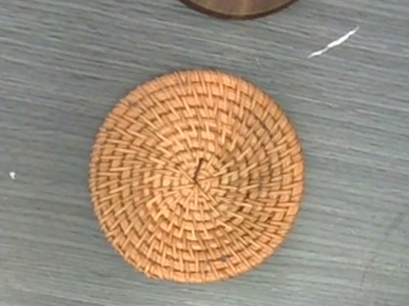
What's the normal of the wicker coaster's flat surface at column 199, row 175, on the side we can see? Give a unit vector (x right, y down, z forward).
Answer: [0.04, -0.02, -1.00]
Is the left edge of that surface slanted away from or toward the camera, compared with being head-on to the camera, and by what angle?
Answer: Toward the camera by 2°.
